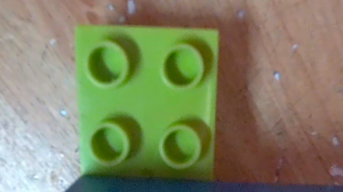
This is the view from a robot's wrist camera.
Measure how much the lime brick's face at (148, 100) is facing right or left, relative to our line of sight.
left by 8 deg
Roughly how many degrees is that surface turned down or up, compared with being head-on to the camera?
down by 6 deg
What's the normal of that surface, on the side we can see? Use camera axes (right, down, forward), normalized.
[-0.08, 0.09, -0.99]
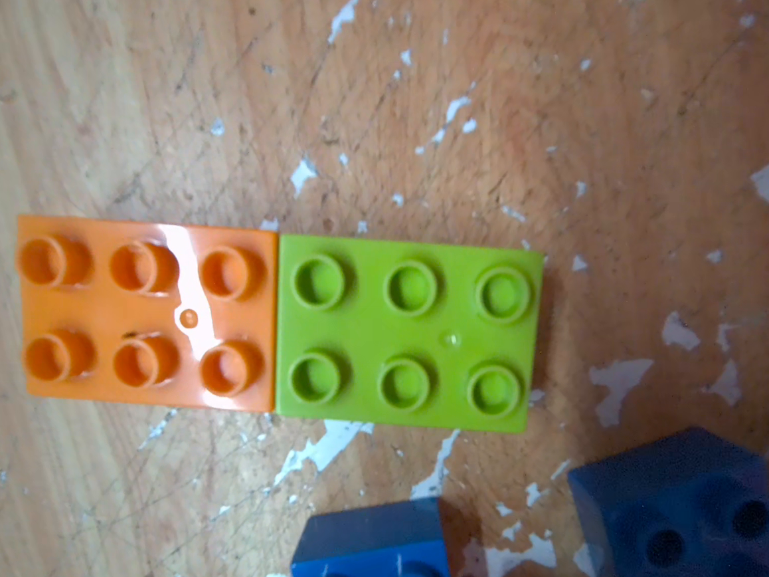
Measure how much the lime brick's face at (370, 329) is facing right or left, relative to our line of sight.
left by 3 deg
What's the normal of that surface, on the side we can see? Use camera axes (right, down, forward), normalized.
[-0.03, 0.02, -1.00]
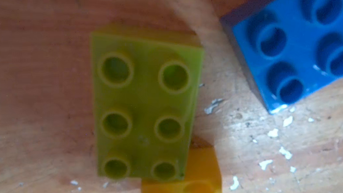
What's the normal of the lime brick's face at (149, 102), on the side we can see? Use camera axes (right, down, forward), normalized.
[0.02, 0.37, -0.93]
